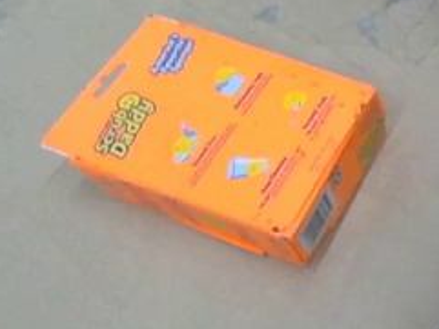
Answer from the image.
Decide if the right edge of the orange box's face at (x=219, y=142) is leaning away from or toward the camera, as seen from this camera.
toward

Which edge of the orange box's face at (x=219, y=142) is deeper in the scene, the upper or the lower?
upper

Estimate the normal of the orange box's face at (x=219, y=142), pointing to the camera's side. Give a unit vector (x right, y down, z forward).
[-0.37, -0.50, -0.78]

